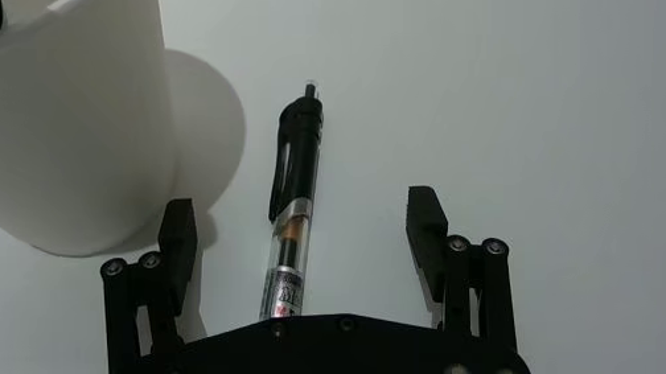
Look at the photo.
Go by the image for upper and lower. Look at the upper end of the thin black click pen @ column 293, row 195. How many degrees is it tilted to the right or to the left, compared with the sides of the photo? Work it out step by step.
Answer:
Ends: upper column 303, row 81; lower column 281, row 321
Result: 5° right
